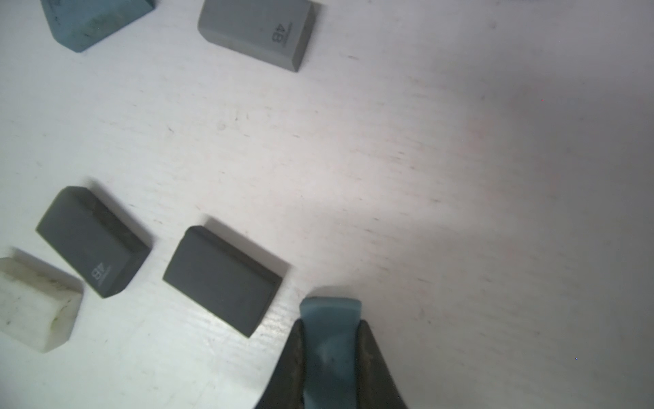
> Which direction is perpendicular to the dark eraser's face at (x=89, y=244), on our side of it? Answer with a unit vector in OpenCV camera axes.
(-0.13, -0.01, -0.99)
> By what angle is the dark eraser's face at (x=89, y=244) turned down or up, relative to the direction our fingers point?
up by 27 degrees
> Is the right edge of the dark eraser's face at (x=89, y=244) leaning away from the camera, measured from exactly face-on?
no
